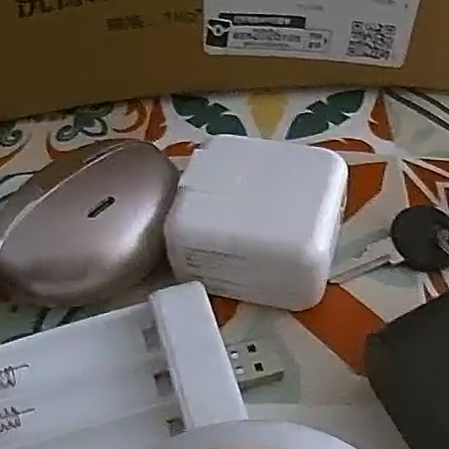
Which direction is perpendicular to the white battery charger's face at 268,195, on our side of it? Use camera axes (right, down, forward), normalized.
[-0.07, -0.65, -0.76]
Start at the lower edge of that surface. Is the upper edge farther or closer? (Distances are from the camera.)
Farther
